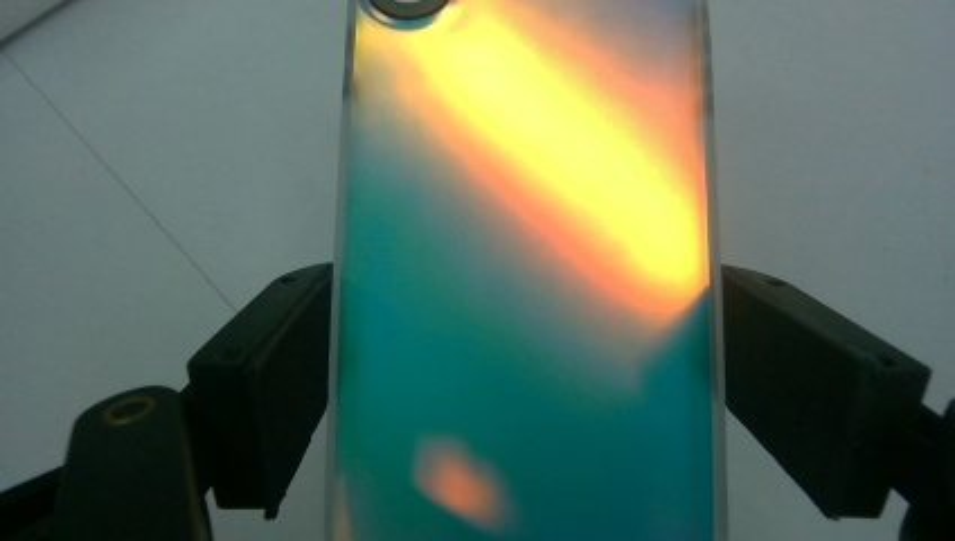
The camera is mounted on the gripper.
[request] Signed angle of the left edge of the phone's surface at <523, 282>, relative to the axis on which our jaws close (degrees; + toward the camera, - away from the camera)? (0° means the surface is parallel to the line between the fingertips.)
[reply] -1
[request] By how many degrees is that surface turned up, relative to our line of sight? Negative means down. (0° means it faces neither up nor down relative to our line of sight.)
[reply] 7
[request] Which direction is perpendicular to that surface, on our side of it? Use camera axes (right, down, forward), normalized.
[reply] [-0.02, -0.14, -0.99]
